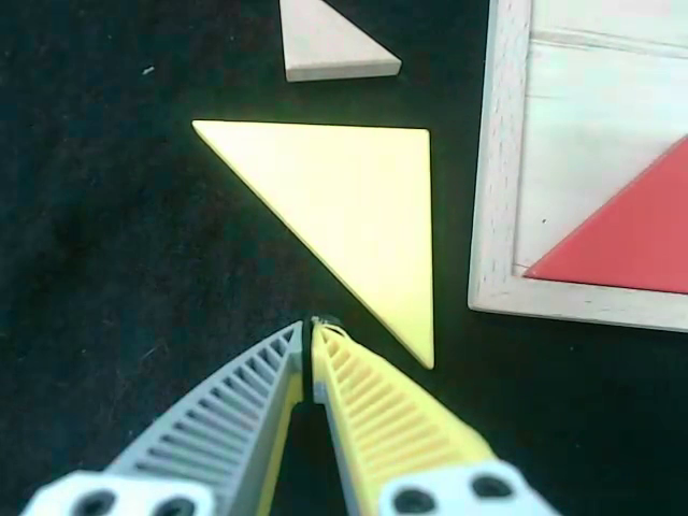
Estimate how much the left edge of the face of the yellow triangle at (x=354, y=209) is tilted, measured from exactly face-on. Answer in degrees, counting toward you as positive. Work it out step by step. Normal (right, down, forward): x=0.04, y=-0.11, z=-0.99
Result: 3
